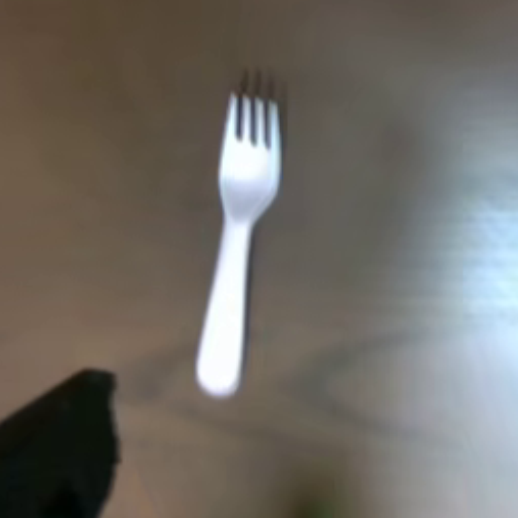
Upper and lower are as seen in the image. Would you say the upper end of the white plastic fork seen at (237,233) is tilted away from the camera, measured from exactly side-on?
Nope
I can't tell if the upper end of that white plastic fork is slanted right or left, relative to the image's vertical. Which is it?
Right
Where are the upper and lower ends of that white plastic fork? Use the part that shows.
(263,79) and (211,396)
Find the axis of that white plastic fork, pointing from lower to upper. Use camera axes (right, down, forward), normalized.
x=0.14, y=-0.82, z=-0.55
